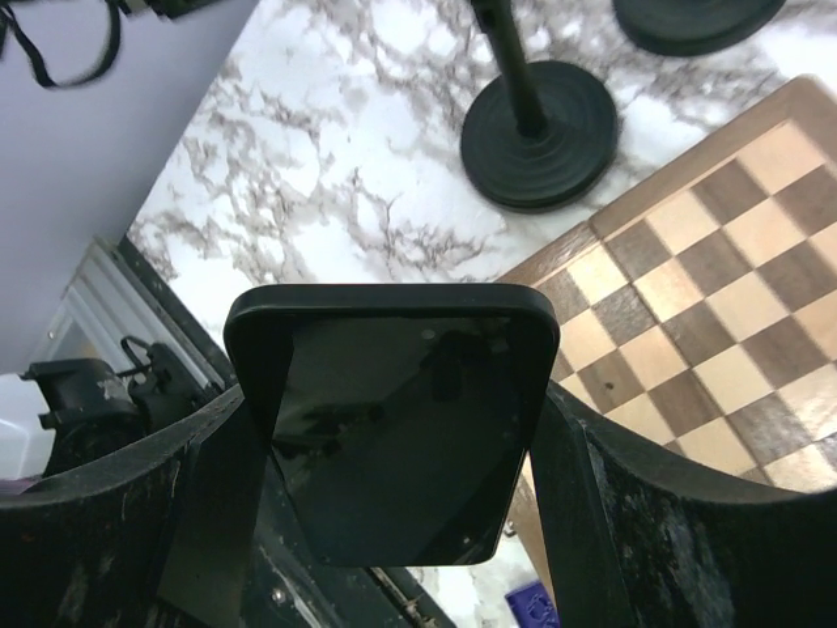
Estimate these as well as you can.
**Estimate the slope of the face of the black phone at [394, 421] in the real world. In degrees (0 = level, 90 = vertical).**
57°

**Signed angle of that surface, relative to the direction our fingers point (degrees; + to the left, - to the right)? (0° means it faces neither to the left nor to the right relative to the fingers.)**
-1

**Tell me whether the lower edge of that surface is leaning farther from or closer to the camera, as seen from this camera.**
farther

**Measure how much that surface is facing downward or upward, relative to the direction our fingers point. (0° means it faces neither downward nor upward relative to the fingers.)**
up by 7°

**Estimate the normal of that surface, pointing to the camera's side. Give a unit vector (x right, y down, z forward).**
x=0.01, y=0.67, z=-0.74

